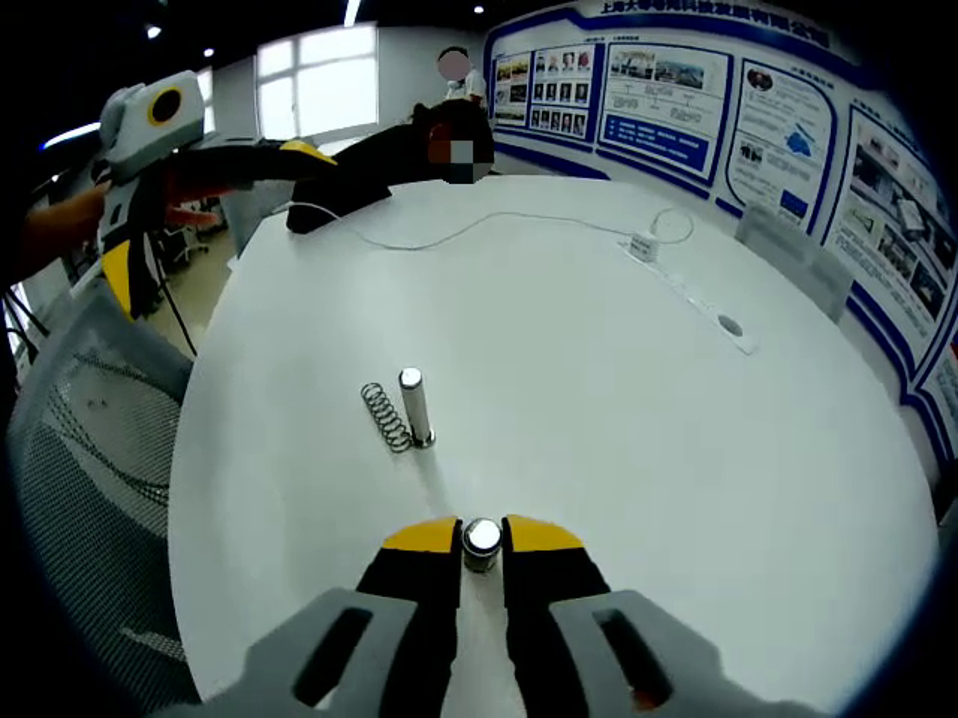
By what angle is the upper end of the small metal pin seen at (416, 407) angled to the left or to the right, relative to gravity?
0°.
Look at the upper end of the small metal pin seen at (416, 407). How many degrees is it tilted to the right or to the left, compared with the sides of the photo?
Left by 12°.
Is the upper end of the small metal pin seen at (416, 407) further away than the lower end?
No.
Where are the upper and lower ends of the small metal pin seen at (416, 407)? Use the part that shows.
(408, 368) and (425, 447)
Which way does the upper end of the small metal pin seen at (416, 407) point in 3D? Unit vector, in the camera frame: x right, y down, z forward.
x=0.02, y=-0.72, z=-0.69
